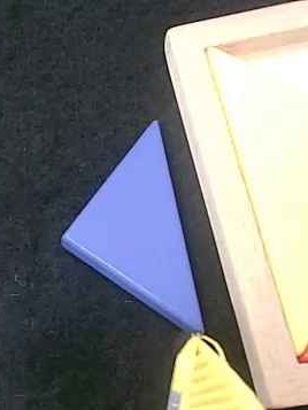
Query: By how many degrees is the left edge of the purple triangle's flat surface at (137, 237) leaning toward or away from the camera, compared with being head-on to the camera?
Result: 7° toward the camera.
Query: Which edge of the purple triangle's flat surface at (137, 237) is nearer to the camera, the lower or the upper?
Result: The lower edge.
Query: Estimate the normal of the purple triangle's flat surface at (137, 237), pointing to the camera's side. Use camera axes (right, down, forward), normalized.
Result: [0.13, -0.40, -0.91]
